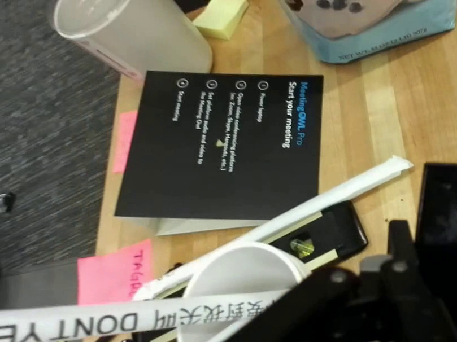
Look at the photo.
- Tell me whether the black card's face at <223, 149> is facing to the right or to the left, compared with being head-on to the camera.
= left
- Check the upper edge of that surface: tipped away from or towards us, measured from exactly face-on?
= away
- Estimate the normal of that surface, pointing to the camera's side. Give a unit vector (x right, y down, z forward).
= (-0.24, -0.45, -0.86)
